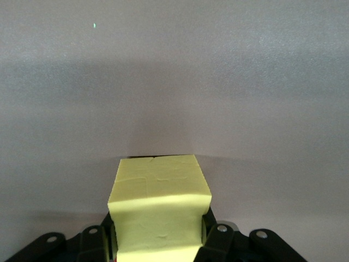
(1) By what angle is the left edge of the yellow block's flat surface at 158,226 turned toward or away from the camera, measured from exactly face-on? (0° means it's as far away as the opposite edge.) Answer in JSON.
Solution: {"direction": "toward", "degrees": 3}
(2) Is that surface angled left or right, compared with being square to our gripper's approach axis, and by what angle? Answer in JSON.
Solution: {"direction": "right", "degrees": 6}
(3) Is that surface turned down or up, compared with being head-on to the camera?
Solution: Down
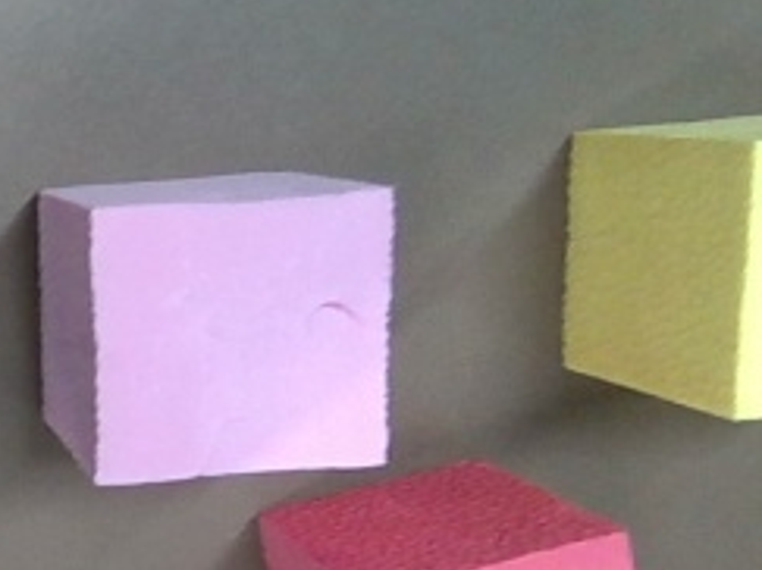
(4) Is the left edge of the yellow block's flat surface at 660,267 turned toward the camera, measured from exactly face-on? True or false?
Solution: False
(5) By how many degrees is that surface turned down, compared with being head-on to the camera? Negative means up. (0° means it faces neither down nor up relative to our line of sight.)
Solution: 8
